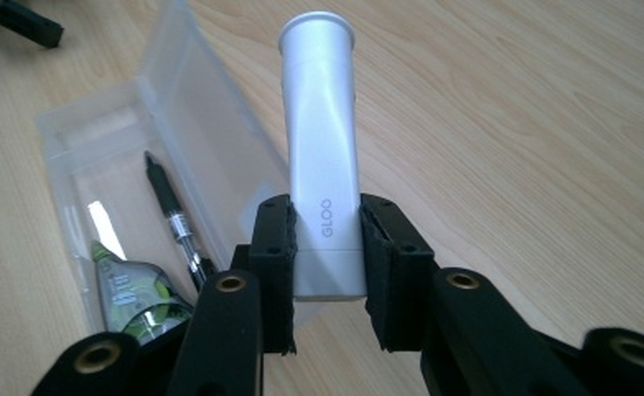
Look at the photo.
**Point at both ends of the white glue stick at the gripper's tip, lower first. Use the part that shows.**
column 334, row 299 and column 312, row 11

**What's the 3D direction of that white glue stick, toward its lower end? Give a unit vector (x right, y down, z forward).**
[0.07, 0.97, -0.24]

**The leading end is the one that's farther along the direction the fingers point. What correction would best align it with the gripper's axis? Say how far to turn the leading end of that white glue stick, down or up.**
turn it down by 58°

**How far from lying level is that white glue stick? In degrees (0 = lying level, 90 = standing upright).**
13°

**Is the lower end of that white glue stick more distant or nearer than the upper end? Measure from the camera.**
nearer

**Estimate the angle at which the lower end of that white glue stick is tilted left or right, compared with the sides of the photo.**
right by 4°

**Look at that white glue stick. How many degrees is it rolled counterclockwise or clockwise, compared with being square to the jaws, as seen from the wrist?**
counterclockwise by 4°

